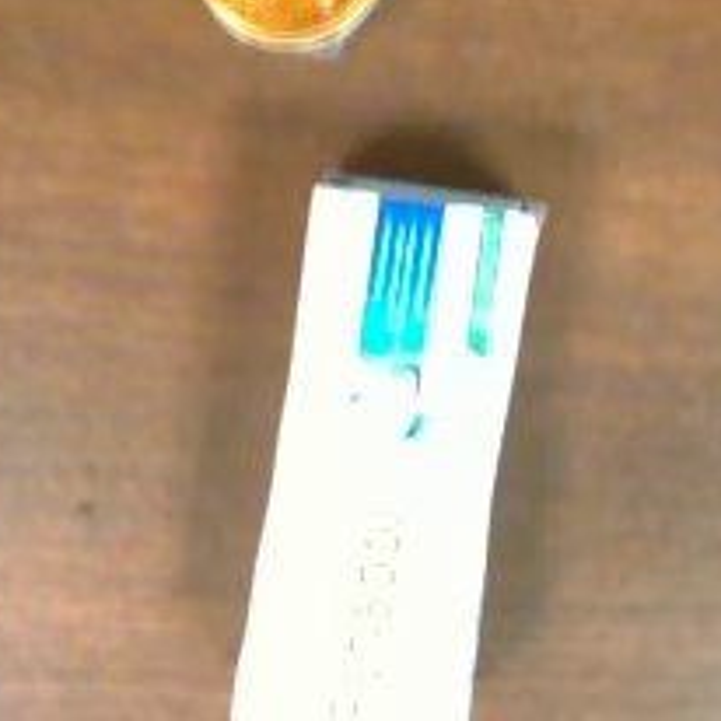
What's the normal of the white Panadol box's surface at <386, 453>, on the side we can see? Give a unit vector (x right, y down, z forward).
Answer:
x=0.03, y=0.22, z=-0.98
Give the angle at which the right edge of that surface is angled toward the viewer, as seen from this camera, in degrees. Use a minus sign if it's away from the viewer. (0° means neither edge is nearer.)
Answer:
-3
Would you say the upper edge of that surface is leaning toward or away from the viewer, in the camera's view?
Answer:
toward the viewer
